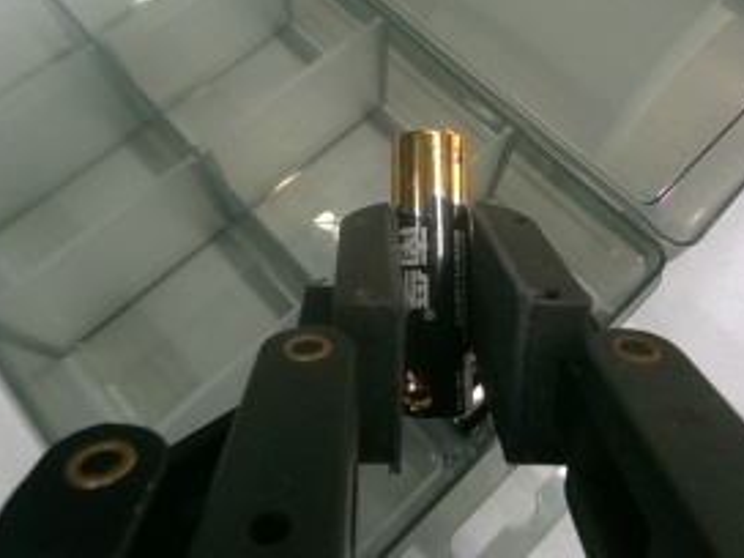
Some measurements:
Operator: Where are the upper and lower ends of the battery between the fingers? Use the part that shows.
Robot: (435, 130) and (442, 417)
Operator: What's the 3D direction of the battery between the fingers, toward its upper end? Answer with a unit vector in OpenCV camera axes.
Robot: x=-0.02, y=-1.00, z=-0.03
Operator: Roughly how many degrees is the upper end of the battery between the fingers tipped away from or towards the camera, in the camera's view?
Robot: Towards by 1°.
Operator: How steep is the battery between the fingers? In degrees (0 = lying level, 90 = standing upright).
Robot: 18°.
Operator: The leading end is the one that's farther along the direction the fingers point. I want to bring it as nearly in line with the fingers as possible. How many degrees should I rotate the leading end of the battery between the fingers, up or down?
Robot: Turn it down by 69°.
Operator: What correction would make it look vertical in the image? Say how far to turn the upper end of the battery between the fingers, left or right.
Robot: Turn it right by 1°.
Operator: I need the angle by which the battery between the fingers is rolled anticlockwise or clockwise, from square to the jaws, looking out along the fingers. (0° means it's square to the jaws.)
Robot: Anticlockwise by 2°.
